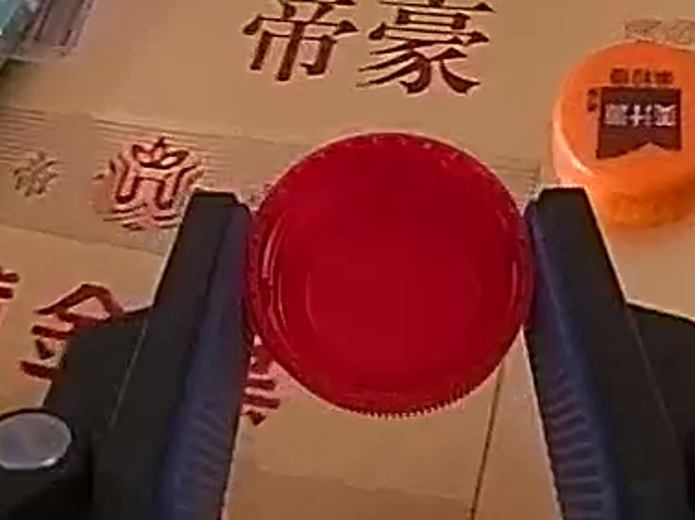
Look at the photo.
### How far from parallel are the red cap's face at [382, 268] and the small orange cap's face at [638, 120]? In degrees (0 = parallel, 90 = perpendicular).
16°

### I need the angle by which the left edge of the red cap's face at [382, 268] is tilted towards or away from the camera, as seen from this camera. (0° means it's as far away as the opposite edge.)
away from the camera by 10°

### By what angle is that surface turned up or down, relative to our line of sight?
up by 7°

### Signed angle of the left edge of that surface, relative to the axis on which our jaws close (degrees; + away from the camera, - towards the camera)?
10

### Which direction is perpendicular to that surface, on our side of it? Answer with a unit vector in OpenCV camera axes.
[-0.20, -0.13, -0.97]

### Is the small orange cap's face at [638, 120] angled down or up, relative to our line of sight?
up

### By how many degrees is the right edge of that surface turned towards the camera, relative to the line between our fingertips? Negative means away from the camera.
10

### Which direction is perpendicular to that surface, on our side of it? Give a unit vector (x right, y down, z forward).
[-0.20, -0.40, -0.90]

